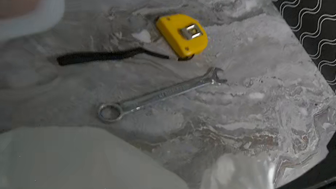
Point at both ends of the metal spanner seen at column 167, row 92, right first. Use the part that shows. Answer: column 223, row 72 and column 98, row 117
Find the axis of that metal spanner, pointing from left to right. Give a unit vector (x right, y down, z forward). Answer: [0.83, -0.38, 0.41]
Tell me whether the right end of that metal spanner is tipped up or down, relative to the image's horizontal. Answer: Up.
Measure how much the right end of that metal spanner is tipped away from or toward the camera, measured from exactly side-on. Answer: Away by 25°.
